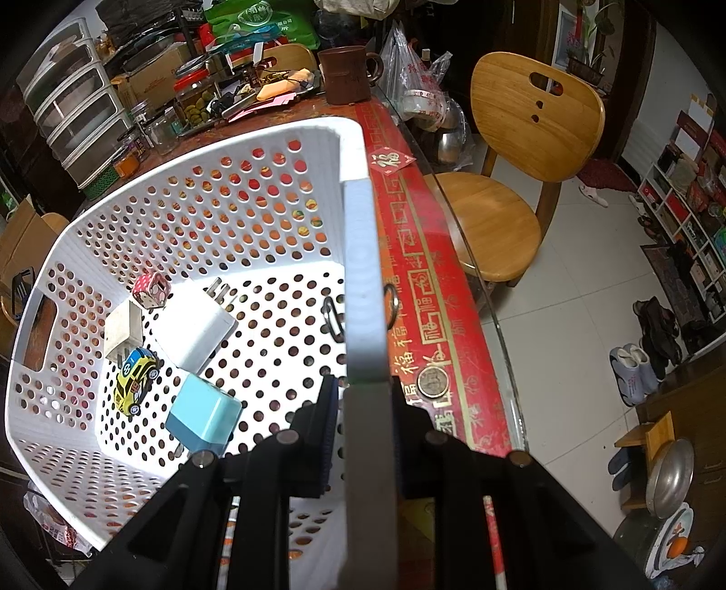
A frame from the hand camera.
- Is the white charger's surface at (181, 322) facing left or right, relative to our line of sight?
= Left.
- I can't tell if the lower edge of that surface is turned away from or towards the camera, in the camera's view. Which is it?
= Towards.
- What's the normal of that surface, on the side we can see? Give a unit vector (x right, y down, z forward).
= [-0.17, -0.41, -0.90]
